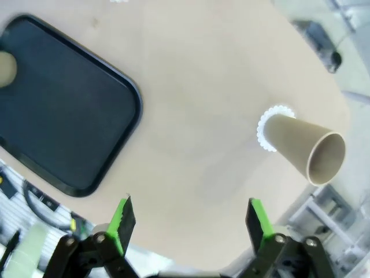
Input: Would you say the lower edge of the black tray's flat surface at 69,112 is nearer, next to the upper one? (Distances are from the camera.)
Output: no
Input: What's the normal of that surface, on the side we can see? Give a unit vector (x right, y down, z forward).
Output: (0.13, 0.34, -0.93)
